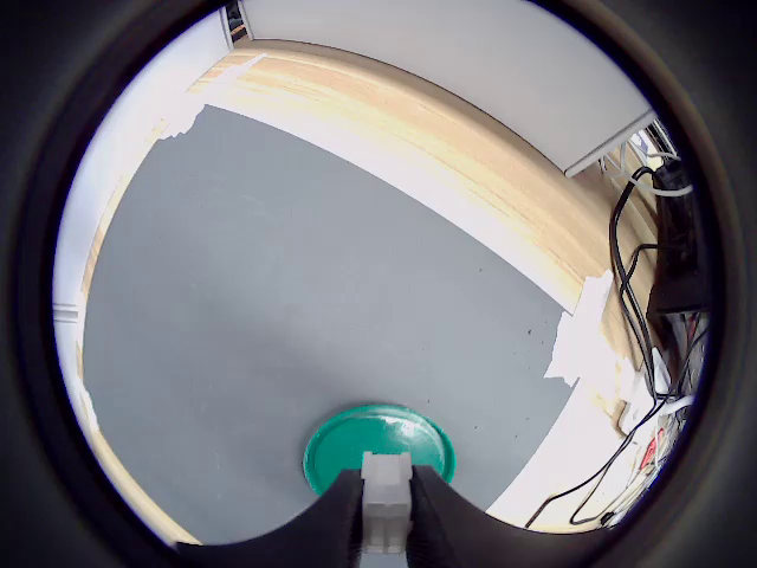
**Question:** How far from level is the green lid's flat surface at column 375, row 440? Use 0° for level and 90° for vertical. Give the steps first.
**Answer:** Normal (right, down, forward): (0.02, -0.10, -0.99)
Up: (0.04, -0.12, -0.99)
Result: 1 degree

